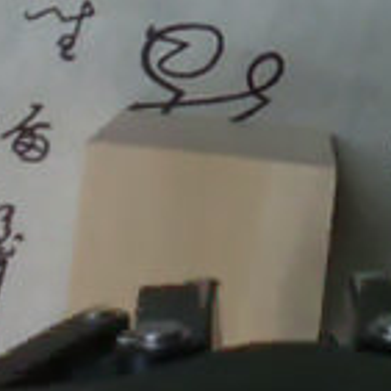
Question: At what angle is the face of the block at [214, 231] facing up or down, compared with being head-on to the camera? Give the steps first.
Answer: Normal (right, down, forward): [-0.07, 0.16, -0.98]
Result: down by 11 degrees

